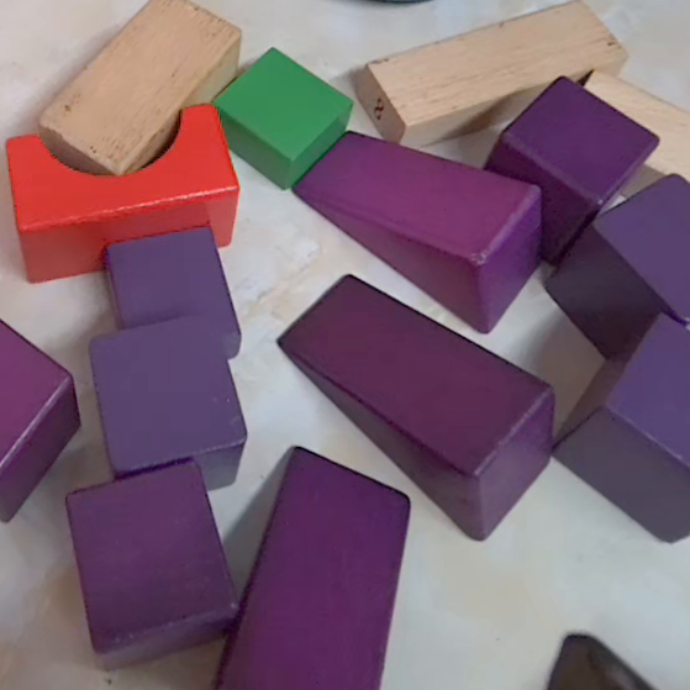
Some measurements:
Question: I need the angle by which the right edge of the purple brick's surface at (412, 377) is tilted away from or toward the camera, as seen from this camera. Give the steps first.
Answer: Normal (right, down, forward): [-0.16, -0.55, -0.82]
Result: 7 deg toward

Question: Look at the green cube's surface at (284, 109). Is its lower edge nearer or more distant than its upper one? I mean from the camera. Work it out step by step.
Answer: Normal (right, down, forward): [0.17, -0.39, -0.90]
Result: nearer

